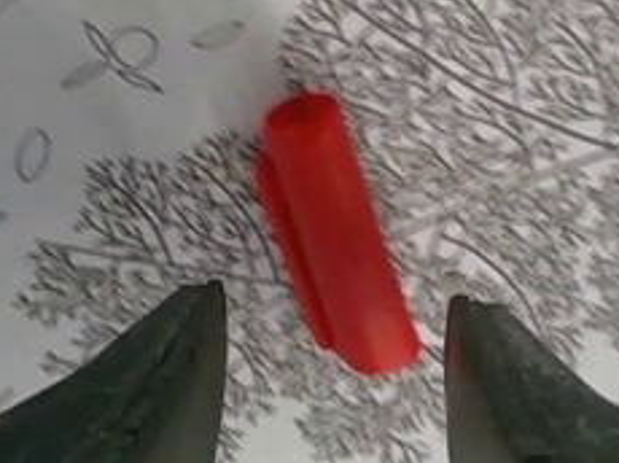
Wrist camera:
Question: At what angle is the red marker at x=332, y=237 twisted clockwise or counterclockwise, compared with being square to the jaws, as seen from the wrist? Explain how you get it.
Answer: Ends: upper x=287, y=99; lower x=377, y=376
Axis, lower to upper (right, down, forward): x=-0.28, y=-0.84, z=-0.46
Fingers: x=0.02, y=-0.79, z=0.61
Result: 17 degrees counterclockwise.

